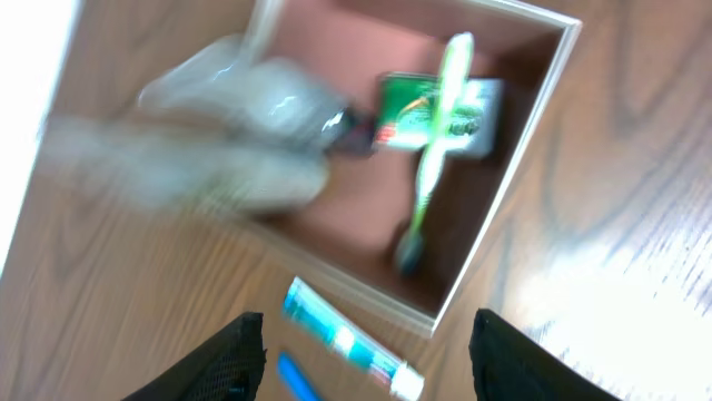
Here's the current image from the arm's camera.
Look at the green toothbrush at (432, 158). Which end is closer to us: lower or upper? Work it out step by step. Ends: lower (403, 273); upper (464, 32)
Axis, upper to lower (right, down, forward): x=-0.17, y=0.92, z=0.35
Result: the upper end
